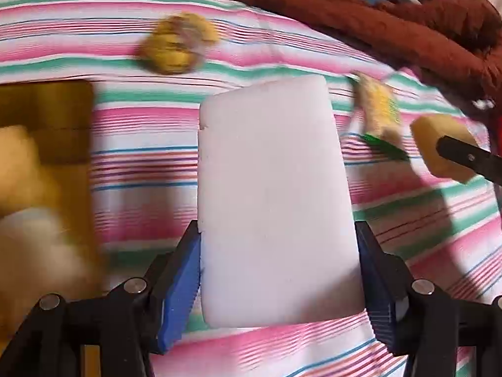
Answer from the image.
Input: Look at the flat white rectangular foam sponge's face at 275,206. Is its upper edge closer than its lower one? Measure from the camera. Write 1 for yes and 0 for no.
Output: 0
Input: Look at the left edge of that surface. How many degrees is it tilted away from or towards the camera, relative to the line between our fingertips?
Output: away by 12 deg
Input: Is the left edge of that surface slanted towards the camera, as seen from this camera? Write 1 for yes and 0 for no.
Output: 0
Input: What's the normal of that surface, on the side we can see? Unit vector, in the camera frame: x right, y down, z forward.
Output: (-0.27, -0.32, -0.91)
